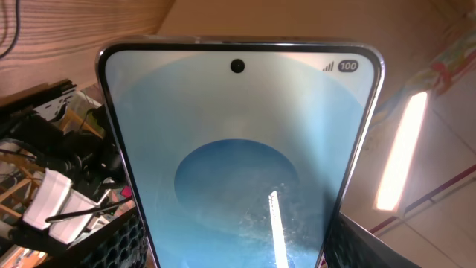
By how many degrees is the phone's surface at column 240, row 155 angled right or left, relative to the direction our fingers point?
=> 2 degrees left
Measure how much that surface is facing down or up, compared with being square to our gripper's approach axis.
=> 3 degrees down
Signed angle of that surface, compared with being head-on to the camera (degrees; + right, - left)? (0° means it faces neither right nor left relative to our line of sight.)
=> -2
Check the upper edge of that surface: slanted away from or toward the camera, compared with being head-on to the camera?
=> Toward the camera
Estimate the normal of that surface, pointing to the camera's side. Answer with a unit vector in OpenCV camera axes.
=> x=-0.04, y=0.48, z=-0.88
